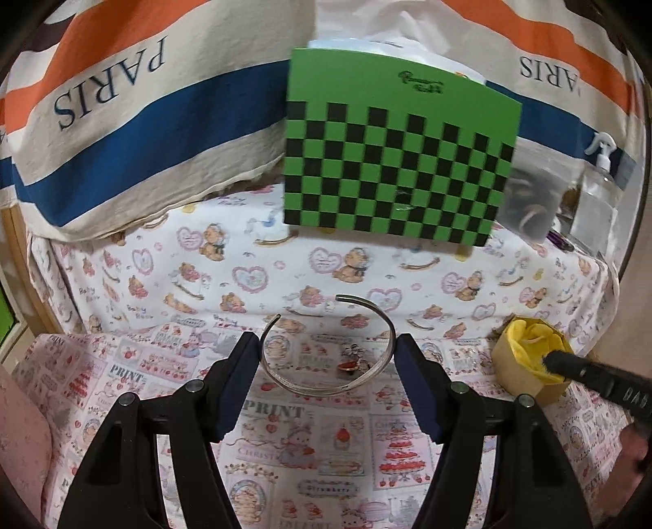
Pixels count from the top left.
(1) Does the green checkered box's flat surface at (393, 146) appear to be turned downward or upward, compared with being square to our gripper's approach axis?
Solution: downward
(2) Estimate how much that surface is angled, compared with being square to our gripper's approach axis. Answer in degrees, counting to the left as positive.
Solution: 3
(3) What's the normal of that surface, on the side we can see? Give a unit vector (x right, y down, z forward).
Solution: [-0.04, 0.55, -0.83]
